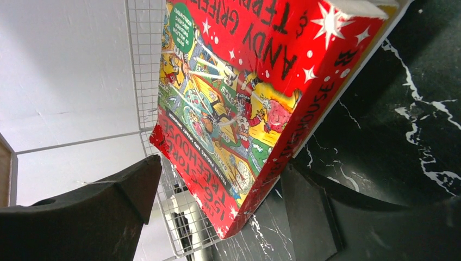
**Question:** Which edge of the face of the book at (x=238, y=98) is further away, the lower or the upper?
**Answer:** Lower.

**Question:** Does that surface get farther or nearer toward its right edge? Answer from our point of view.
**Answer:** Nearer.

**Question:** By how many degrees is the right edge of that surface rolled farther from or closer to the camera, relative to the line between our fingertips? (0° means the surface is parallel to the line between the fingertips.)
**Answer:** 55° closer.

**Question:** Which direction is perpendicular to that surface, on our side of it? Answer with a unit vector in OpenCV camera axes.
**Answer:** x=-0.81, y=0.26, z=-0.53

